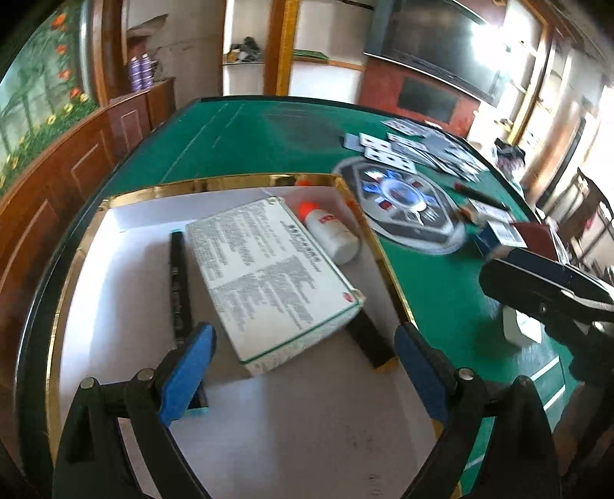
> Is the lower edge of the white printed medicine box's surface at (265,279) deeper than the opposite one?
no
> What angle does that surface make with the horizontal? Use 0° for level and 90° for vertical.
3 degrees
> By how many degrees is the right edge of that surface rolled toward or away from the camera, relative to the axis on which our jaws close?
5 degrees away
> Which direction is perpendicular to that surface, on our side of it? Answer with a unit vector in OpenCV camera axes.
(0.11, -0.62, -0.78)
